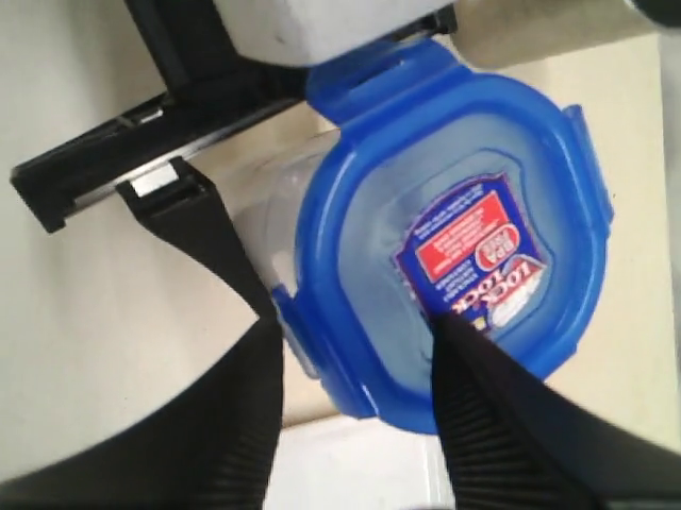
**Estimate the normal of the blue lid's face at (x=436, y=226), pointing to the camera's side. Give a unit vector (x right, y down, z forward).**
[0.40, 0.17, -0.90]

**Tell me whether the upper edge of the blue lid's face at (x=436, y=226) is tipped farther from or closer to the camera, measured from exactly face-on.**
closer

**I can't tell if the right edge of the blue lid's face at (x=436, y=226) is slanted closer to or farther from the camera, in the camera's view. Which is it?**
farther

